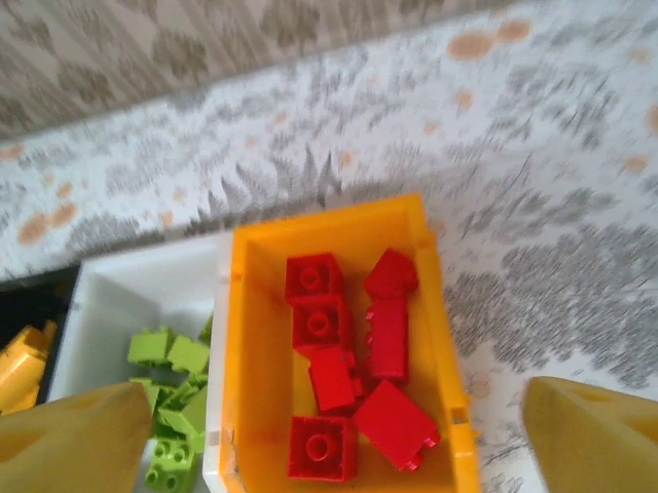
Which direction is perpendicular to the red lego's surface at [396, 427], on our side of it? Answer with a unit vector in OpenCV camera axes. x=-0.26, y=-0.44, z=-0.86
